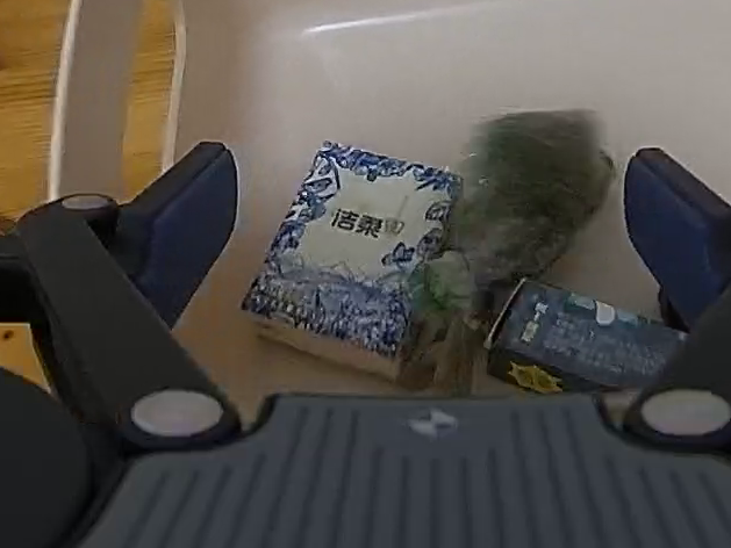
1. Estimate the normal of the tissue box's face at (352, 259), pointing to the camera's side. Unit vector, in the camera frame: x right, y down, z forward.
[-0.14, -0.41, -0.90]
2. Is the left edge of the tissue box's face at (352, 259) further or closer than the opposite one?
Further.
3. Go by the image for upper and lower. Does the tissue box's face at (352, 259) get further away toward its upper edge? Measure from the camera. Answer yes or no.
Yes.
